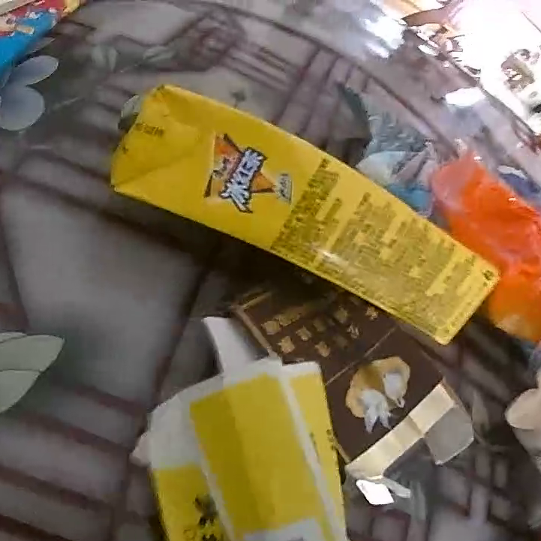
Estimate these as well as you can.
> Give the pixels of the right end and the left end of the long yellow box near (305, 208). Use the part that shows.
(476, 317) and (120, 128)
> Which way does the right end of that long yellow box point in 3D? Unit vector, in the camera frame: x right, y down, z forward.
(0.87, 0.42, 0.26)
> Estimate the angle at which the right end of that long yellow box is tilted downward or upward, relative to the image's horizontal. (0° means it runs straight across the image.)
Down by 28°
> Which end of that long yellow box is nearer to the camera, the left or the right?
Left
